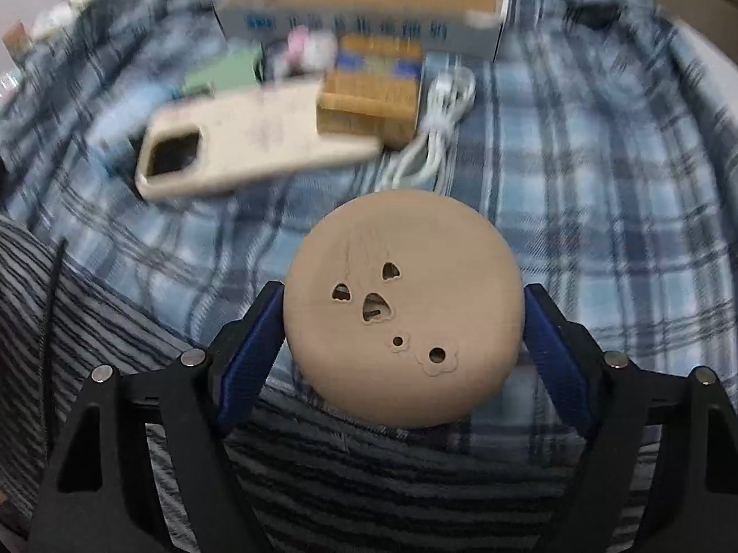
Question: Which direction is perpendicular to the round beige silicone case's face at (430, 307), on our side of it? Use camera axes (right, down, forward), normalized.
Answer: [-0.09, -0.27, -0.96]

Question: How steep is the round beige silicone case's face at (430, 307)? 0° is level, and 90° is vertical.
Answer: 6 deg

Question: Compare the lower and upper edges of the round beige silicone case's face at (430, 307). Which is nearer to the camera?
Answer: lower

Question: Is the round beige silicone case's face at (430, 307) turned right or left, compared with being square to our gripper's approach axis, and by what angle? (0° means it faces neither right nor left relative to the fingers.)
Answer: left by 1 deg

